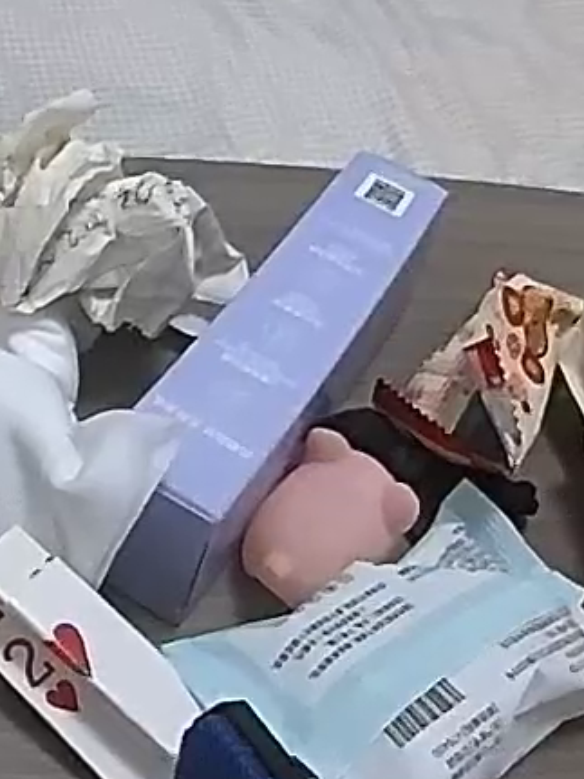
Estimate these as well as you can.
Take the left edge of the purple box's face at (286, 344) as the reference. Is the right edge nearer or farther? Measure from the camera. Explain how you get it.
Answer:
Normal (right, down, forward): [0.26, -0.66, -0.70]
Result: farther
